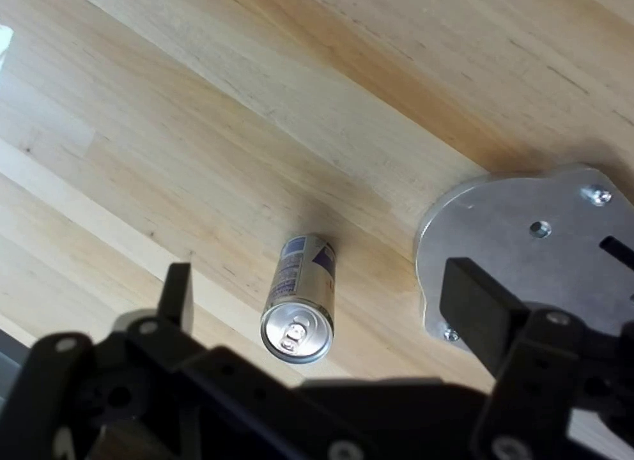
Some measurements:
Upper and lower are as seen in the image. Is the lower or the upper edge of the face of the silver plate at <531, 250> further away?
the lower edge
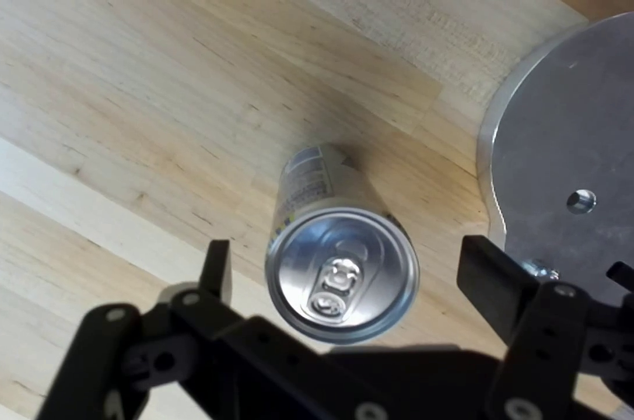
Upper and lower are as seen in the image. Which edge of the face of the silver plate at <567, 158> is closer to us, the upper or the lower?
the upper edge
